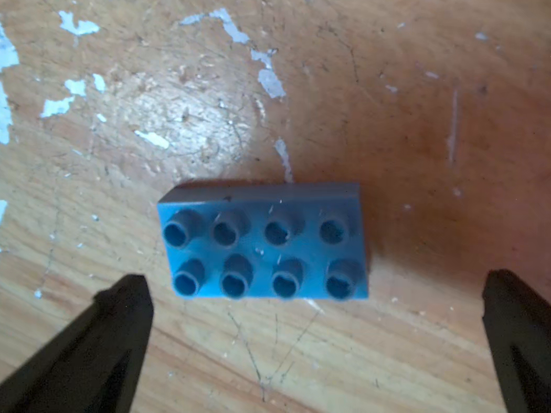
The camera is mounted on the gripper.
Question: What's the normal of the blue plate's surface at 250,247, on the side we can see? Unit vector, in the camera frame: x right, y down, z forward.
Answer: (-0.27, 0.47, -0.84)

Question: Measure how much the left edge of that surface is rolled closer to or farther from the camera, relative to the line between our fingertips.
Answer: 9 deg farther.

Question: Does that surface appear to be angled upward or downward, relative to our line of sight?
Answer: Down.

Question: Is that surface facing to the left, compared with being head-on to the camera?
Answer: Yes.

